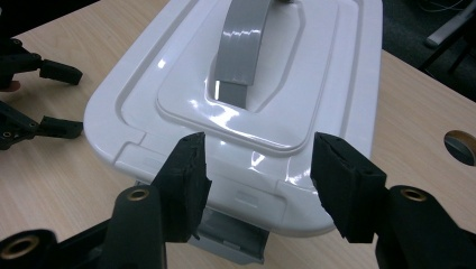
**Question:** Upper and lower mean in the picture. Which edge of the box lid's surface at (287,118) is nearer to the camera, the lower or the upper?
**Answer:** Lower

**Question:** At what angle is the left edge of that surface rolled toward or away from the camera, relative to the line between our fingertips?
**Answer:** Toward by 1°

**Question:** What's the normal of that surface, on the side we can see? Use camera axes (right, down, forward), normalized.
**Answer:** x=0.04, y=-0.48, z=-0.88

